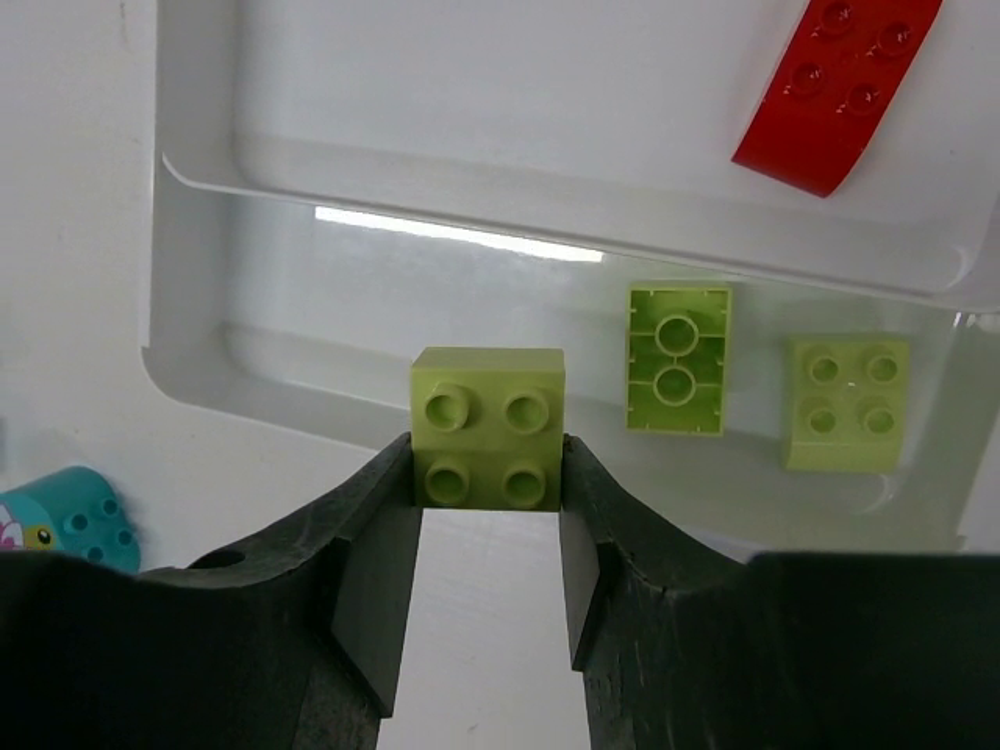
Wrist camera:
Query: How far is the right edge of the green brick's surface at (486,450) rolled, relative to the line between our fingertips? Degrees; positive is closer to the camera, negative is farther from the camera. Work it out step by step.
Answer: Normal (right, down, forward): (-0.05, 0.27, -0.96)
Line between the fingertips: (1.00, 0.00, -0.03)
Result: 1
